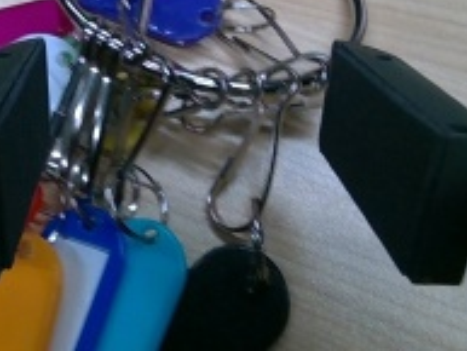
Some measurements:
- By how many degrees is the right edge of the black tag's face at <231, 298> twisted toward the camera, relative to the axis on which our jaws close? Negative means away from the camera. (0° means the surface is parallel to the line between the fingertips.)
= 1
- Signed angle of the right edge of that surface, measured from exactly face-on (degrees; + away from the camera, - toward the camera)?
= 8
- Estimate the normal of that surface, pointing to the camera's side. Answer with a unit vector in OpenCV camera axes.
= [0.14, -0.28, -0.95]
